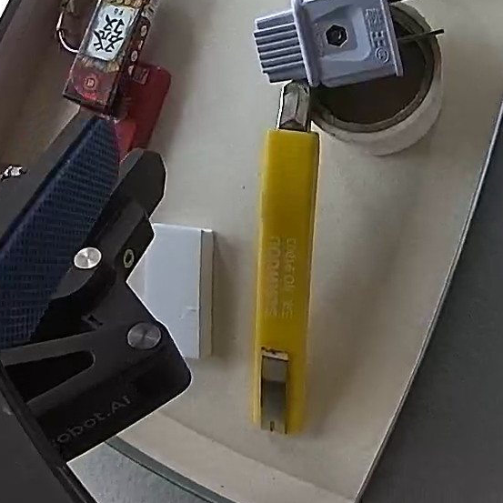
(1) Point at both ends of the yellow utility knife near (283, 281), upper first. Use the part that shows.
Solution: (290, 125) and (278, 433)
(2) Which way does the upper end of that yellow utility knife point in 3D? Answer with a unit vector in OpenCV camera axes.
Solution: (0.05, -0.95, -0.30)
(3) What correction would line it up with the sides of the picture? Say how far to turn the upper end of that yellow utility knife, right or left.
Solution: Turn it left by 2°
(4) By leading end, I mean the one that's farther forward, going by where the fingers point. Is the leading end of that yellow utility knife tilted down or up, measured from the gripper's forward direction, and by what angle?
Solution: Up by 62°
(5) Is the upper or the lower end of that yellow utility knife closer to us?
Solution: Upper
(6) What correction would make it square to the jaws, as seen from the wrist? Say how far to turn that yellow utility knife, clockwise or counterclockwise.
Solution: Turn it counterclockwise by 3°
